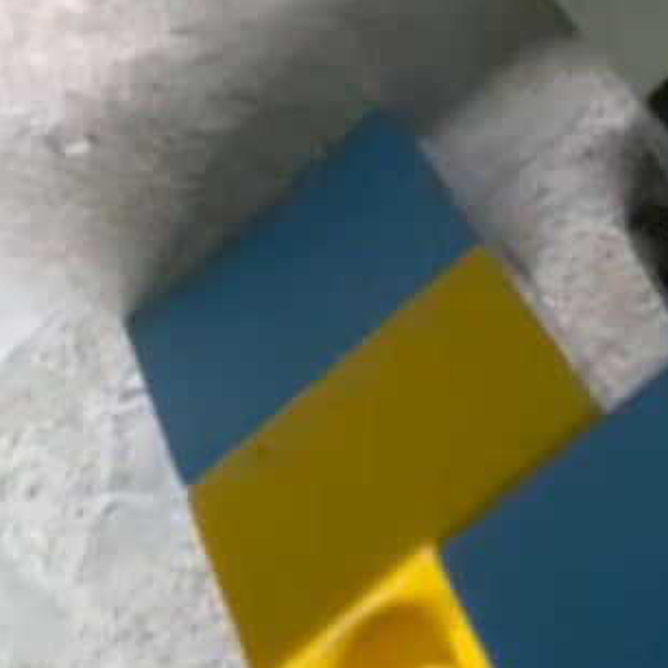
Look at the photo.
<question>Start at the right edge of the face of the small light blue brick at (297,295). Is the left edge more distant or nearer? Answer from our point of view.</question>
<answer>More distant.</answer>
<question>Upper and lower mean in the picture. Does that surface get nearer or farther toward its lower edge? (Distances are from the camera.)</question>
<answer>Nearer.</answer>
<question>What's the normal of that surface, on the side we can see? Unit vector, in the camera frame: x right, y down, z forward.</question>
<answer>x=-0.52, y=-0.47, z=-0.72</answer>
